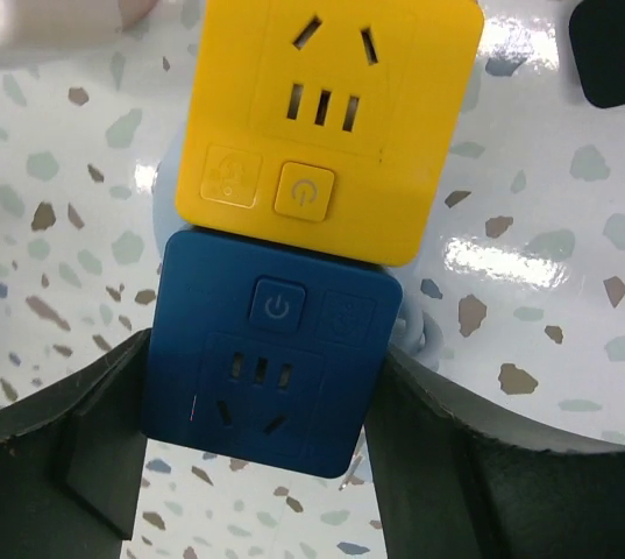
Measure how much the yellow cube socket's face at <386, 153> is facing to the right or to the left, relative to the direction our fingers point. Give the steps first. Normal (right, down, forward): x=0.06, y=0.22, z=-0.97
Fingers: x=-0.07, y=-0.76, z=0.65
Result: 3 deg to the left.
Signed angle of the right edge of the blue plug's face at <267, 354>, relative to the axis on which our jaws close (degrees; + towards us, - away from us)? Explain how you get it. Normal (right, down, forward): x=0.04, y=0.22, z=-0.97
Line between the fingertips: x=0.99, y=0.00, z=0.11
Result: 4
